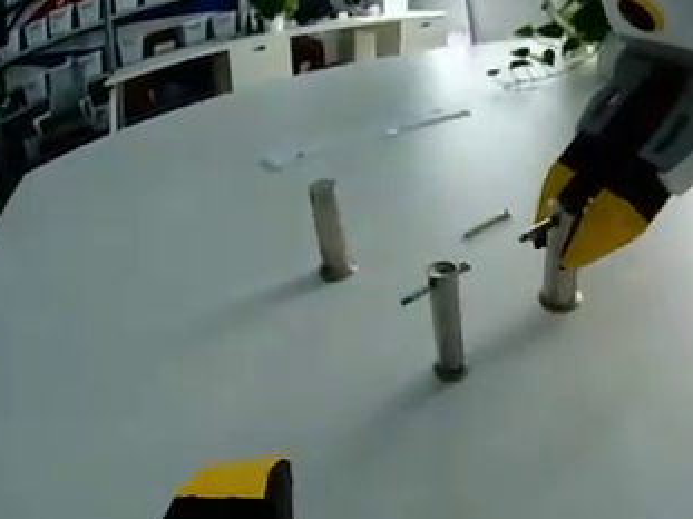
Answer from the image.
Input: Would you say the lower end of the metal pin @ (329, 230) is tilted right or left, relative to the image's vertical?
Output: right
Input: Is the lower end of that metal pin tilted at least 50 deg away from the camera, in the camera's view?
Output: no
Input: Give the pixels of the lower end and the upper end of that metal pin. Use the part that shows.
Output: (339, 280) and (320, 180)
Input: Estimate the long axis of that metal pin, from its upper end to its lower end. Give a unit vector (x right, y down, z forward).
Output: x=0.17, y=0.84, z=0.52
